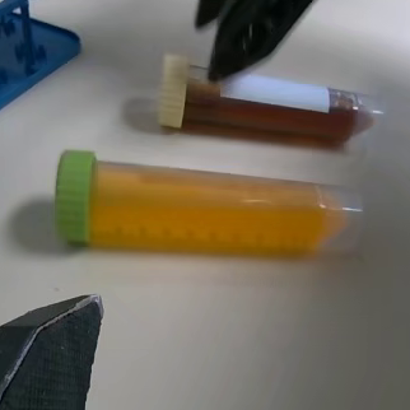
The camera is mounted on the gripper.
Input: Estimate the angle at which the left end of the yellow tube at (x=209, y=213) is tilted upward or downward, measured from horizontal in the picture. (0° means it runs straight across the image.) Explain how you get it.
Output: Ends: left (x=56, y=204); right (x=358, y=223)
Result: 4 degrees up.
